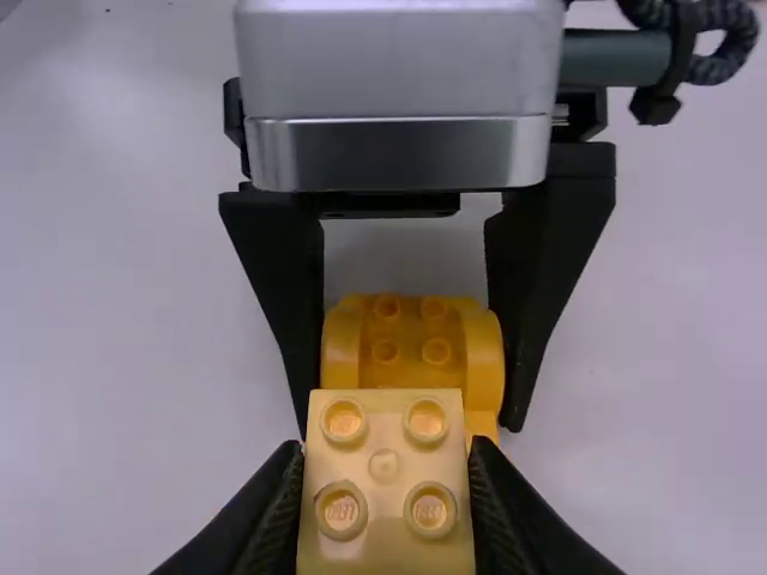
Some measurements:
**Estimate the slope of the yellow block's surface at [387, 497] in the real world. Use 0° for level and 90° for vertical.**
4°

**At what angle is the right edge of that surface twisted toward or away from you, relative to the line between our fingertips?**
1° away

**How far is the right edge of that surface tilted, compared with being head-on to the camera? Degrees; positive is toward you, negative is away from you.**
0

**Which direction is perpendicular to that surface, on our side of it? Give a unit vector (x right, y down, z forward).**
x=0.00, y=-0.51, z=-0.86

